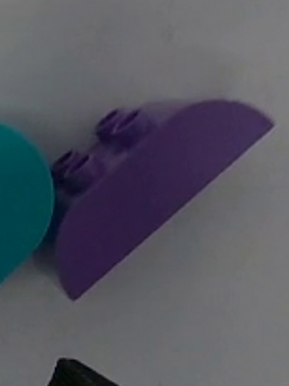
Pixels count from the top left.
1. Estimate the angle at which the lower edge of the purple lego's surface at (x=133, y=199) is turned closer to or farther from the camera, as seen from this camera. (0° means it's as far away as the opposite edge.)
farther by 6 degrees
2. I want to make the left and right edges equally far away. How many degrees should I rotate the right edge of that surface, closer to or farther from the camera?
turn it closer to the camera by 18 degrees
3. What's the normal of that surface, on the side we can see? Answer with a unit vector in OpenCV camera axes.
x=0.31, y=0.09, z=-0.95
